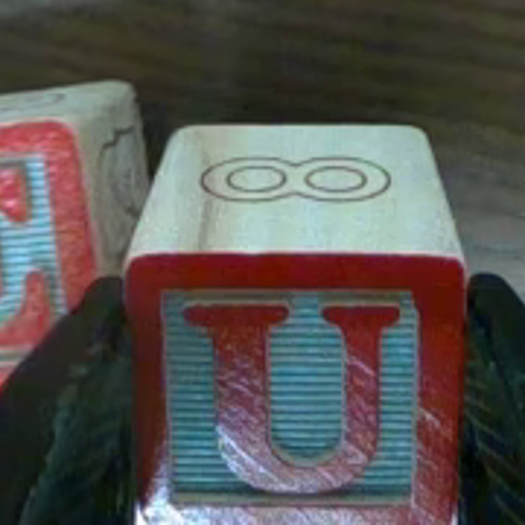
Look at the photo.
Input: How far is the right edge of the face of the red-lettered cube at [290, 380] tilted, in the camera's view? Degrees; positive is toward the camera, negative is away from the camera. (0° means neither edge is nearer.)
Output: 1
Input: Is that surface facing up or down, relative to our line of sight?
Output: Down
